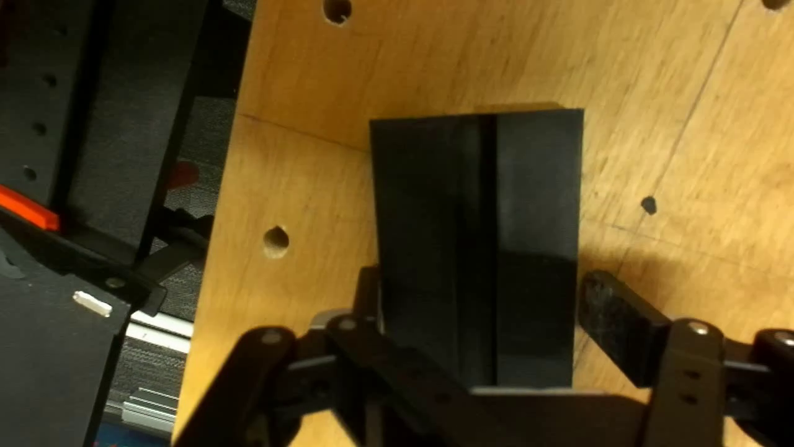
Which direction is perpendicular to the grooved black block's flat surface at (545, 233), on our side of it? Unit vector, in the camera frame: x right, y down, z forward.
(-0.03, 0.23, -0.97)
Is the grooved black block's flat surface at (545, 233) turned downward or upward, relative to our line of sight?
down
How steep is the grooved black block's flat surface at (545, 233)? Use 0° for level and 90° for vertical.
2°
